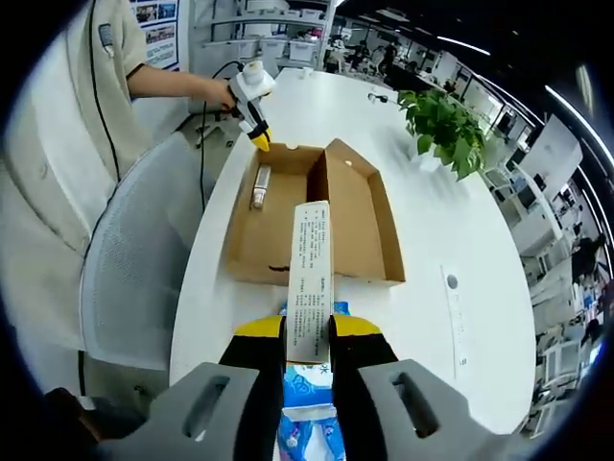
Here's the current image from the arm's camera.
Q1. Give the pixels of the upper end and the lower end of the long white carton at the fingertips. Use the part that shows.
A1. (314, 200) and (306, 362)

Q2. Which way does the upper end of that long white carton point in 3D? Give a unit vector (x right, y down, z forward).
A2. x=0.05, y=-0.87, z=0.49

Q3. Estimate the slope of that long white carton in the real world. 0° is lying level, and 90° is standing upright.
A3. 4°

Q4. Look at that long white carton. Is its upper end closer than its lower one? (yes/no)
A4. no

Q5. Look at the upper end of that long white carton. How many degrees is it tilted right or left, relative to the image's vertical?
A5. 3° right

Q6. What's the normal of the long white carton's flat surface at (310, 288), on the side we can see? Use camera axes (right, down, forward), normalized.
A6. x=-0.18, y=-0.49, z=-0.85

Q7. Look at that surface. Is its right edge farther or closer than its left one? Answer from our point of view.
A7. closer

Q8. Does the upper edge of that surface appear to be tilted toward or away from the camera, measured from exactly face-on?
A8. away

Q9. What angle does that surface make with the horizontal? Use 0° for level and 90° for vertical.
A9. 19°

